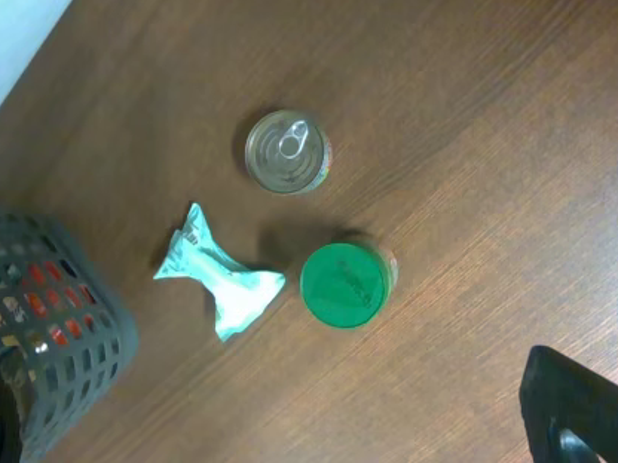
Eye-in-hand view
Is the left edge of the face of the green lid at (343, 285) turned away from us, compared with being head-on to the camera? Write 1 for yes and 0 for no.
1
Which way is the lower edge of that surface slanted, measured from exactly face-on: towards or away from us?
away from us
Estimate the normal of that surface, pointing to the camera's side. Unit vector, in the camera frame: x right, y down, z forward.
x=-0.28, y=0.10, z=-0.95
